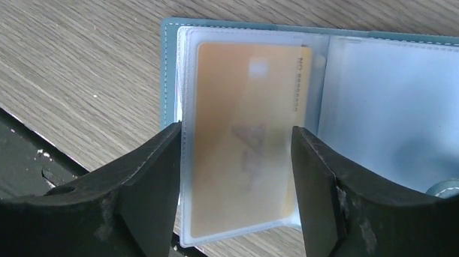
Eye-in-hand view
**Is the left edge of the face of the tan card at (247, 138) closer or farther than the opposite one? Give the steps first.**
Normal (right, down, forward): x=0.30, y=0.34, z=-0.89
Result: closer

